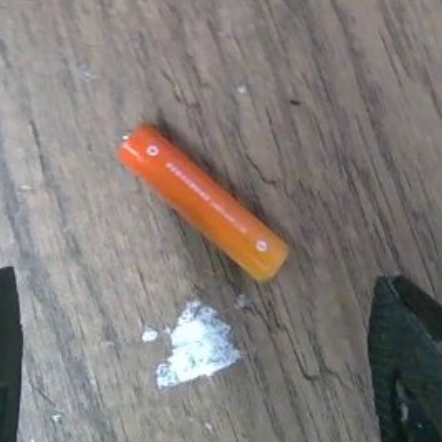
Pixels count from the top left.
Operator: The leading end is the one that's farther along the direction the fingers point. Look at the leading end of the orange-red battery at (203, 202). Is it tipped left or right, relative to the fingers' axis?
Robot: left
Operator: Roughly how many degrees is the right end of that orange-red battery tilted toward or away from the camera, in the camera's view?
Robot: 0 degrees
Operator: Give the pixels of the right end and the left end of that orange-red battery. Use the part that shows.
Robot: (279, 268) and (130, 136)
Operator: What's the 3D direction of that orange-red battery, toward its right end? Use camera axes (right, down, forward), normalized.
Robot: (0.75, 0.65, 0.05)
